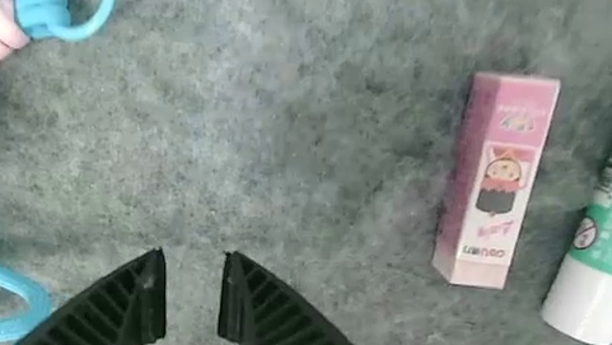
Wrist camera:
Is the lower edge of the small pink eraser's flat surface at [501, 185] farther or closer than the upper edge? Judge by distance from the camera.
farther

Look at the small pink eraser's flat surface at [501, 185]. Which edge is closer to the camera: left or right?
the left edge

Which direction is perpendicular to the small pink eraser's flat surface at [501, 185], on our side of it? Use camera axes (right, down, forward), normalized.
(0.12, 0.23, -0.97)

